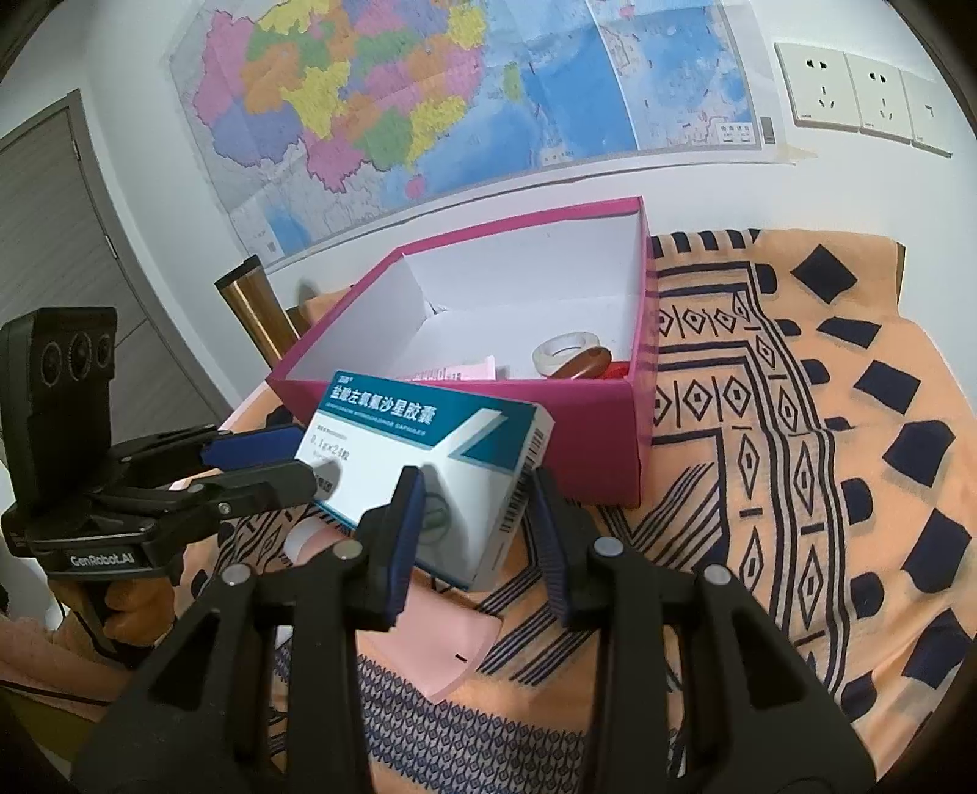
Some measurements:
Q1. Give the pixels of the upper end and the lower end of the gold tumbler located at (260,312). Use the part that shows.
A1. (235,265) and (286,358)

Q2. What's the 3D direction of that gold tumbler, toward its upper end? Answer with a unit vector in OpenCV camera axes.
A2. (-0.23, -0.73, -0.65)

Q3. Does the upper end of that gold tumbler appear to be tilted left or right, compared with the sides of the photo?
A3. left

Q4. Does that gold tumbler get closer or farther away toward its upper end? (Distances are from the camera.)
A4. closer

